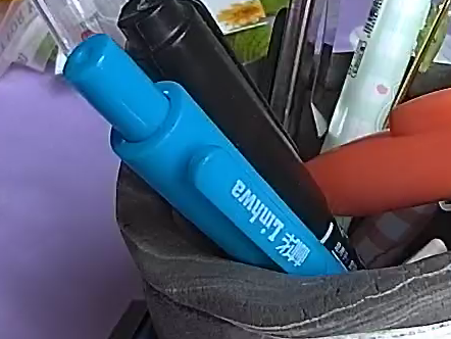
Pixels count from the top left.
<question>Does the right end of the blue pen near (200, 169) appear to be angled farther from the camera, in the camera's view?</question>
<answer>yep</answer>
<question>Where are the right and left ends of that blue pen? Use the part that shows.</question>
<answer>(326, 290) and (78, 43)</answer>
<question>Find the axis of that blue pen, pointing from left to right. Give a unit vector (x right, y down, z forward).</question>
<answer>(0.59, 0.60, 0.54)</answer>
